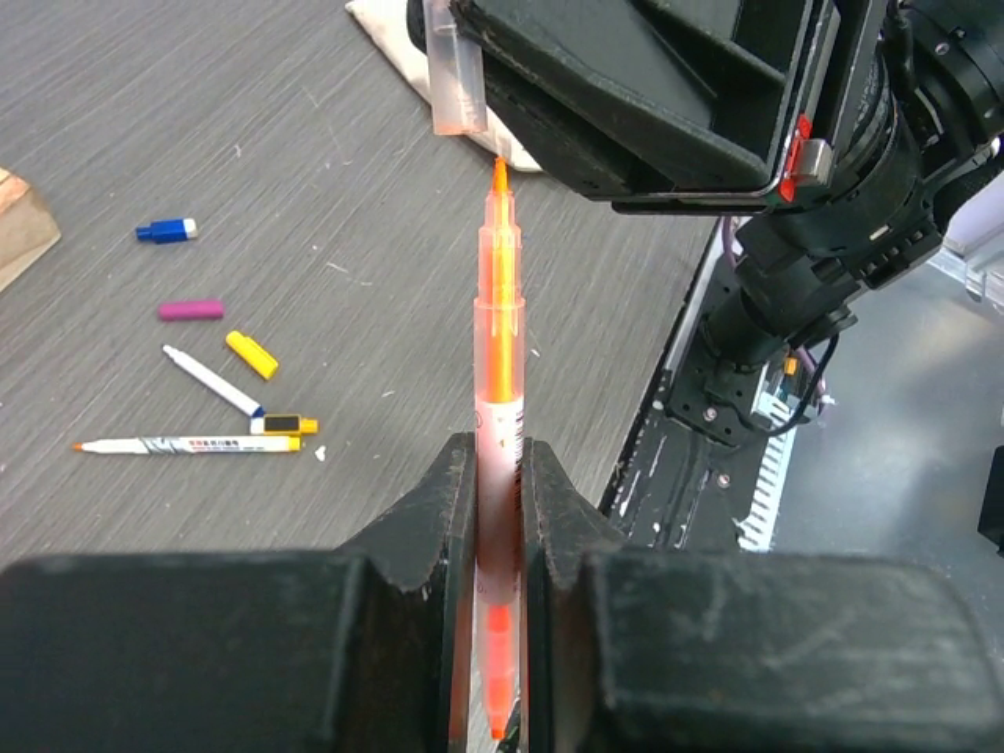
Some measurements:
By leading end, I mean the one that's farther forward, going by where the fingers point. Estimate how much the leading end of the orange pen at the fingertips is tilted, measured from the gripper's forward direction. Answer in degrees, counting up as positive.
57
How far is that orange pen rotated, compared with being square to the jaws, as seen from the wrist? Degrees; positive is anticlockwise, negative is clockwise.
0
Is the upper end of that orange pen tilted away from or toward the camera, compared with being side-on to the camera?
Toward.
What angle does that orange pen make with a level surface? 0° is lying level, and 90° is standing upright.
42°.
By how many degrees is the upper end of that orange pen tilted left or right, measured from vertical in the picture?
0°.
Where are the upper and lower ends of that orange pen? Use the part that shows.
(501, 159) and (497, 738)
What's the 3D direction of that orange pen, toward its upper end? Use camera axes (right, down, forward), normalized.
[0.01, -0.95, -0.30]
